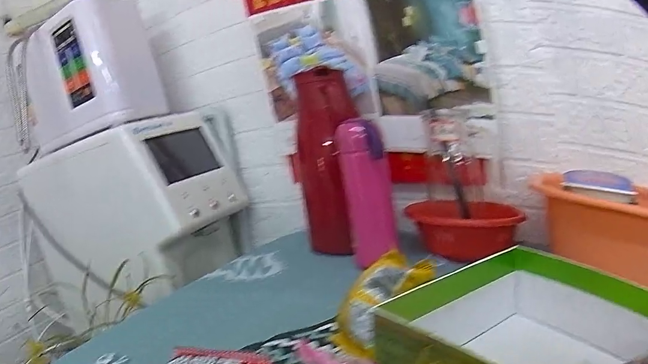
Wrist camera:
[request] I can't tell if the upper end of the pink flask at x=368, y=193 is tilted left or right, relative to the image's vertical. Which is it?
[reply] left
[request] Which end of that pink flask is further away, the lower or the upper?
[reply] the lower end
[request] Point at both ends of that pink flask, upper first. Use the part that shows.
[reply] x=354, y=119 and x=377, y=267
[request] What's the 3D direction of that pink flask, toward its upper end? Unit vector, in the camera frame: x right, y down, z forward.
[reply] x=-0.15, y=-0.98, z=-0.12
